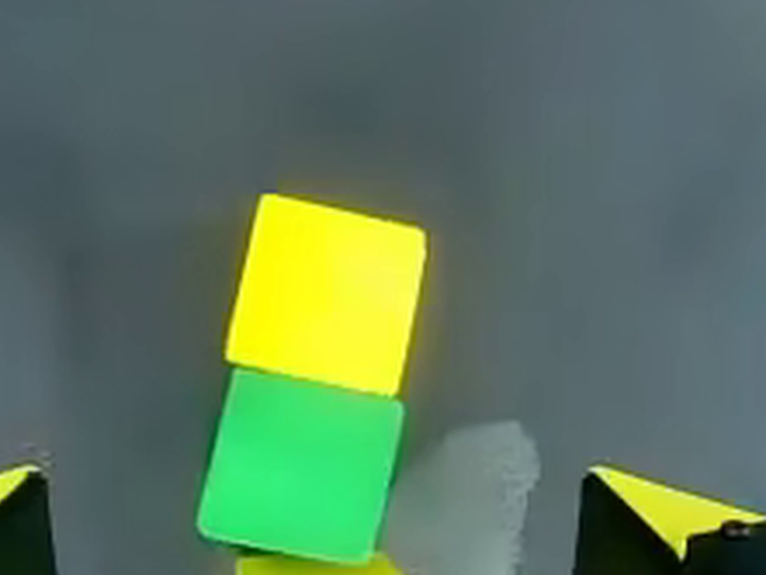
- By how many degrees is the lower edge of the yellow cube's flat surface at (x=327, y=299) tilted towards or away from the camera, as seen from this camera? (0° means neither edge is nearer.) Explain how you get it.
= Normal (right, down, forward): [0.19, -0.12, -0.97]
Result: 6° towards the camera
